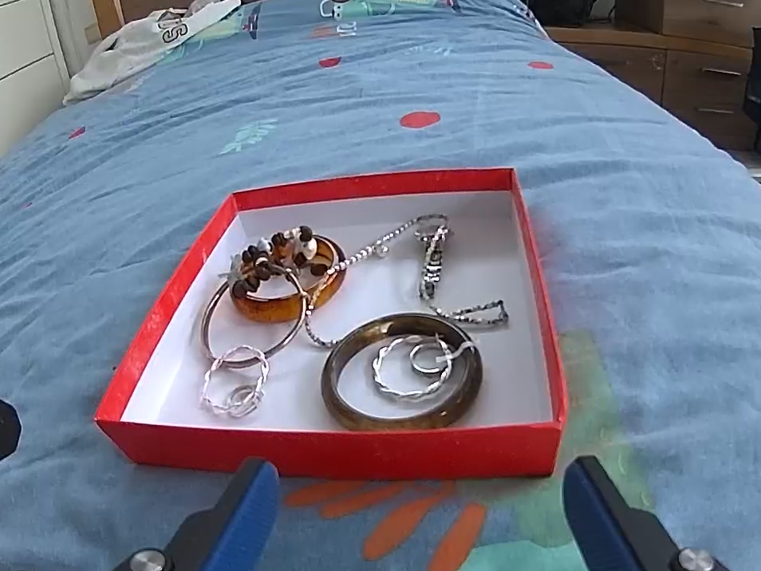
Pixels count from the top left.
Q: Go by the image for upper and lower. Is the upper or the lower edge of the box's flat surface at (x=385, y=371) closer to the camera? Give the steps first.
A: Normal (right, down, forward): [-0.16, -0.77, -0.62]
Result: lower
